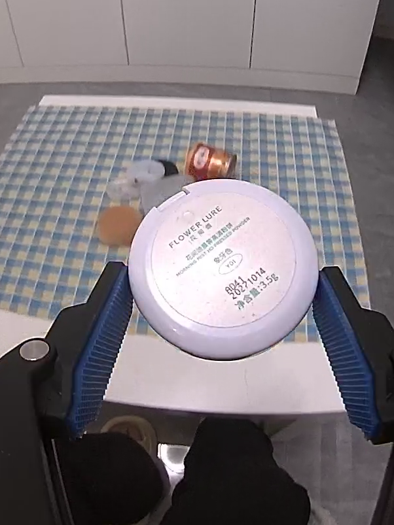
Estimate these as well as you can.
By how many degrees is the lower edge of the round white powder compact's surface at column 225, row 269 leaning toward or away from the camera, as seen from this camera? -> 17 degrees toward.
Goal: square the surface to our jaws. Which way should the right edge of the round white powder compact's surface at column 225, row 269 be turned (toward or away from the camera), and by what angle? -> Turn it 1 degree away from the camera.
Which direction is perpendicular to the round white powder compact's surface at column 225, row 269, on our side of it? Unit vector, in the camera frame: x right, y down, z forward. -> [-0.05, -0.30, -0.95]
